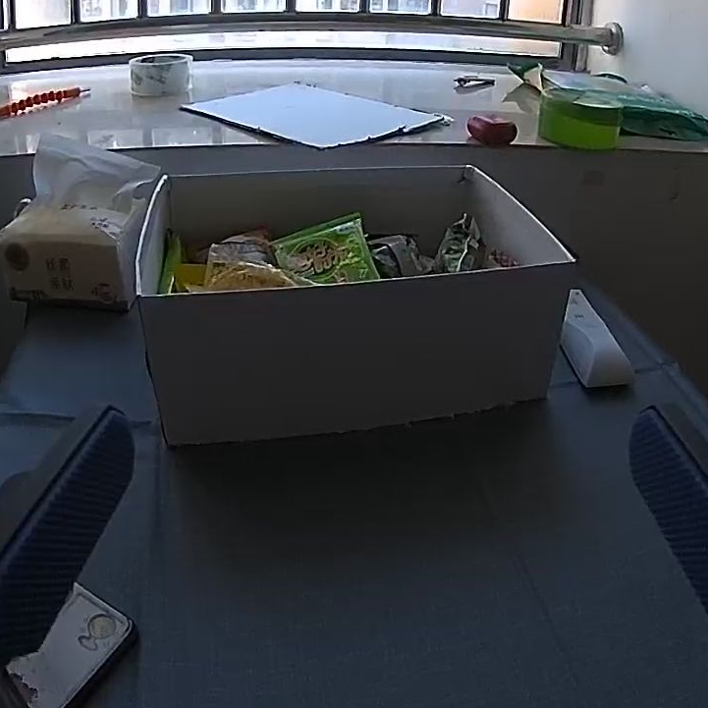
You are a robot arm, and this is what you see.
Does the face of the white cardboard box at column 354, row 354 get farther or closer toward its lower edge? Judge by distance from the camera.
farther
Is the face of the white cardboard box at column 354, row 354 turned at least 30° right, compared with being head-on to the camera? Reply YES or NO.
NO
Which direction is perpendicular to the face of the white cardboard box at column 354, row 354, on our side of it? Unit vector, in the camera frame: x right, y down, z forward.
(0.22, 0.59, -0.78)
